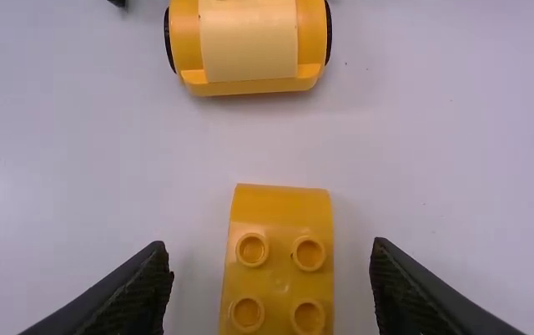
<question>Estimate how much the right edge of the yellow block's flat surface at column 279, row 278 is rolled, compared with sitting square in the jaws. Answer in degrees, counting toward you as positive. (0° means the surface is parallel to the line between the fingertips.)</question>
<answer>0</answer>
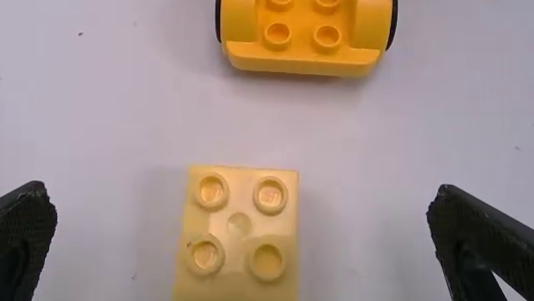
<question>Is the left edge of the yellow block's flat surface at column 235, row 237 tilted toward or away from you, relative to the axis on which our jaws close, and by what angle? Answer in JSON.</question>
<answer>{"direction": "away", "degrees": 2}</answer>
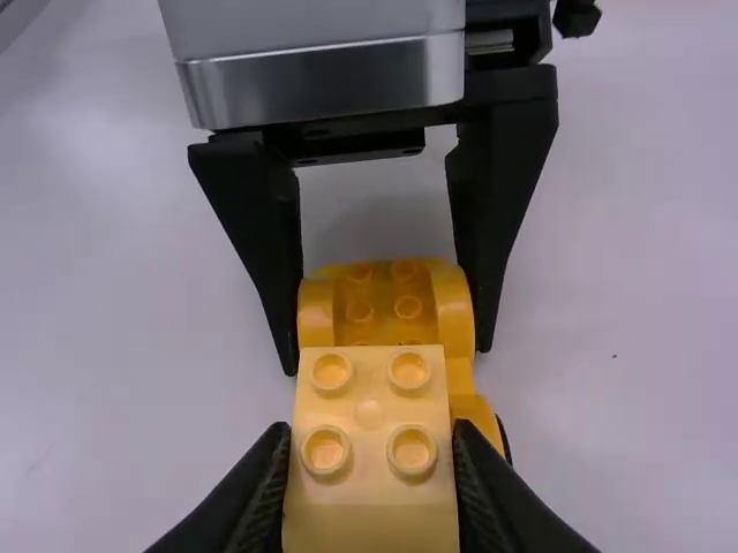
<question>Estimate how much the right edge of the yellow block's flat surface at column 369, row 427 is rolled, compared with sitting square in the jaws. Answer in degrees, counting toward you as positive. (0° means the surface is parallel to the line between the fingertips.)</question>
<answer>2</answer>
